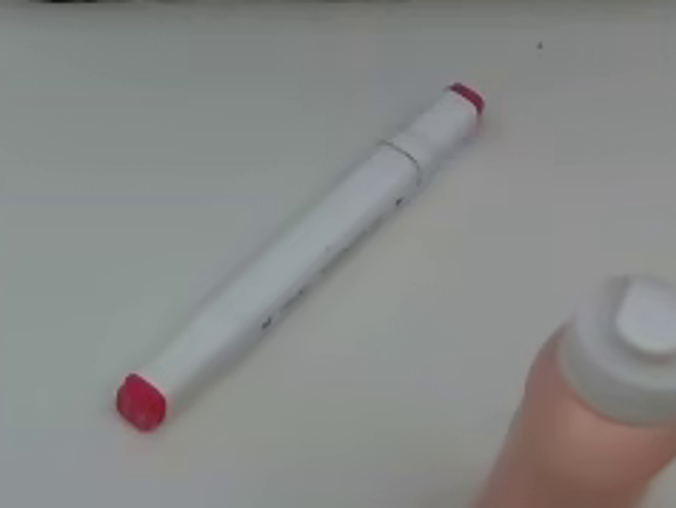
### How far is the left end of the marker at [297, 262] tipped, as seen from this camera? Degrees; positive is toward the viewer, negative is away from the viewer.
33

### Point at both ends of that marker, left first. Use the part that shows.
[127, 421] and [476, 94]

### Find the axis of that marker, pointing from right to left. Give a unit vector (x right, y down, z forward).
(-0.60, 0.58, -0.55)

